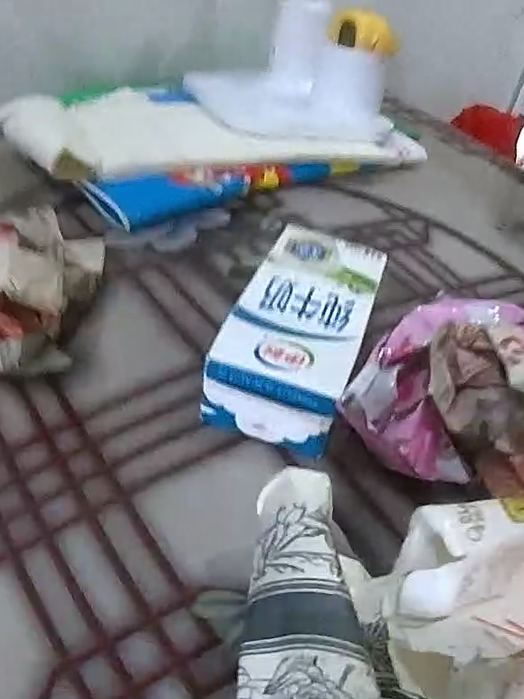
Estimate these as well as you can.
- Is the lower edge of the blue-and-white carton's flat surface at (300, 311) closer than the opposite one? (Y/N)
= Y
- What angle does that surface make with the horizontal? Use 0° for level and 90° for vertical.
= 1 degree
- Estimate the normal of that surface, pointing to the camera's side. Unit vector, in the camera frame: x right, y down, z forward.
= (0.13, -0.73, -0.67)
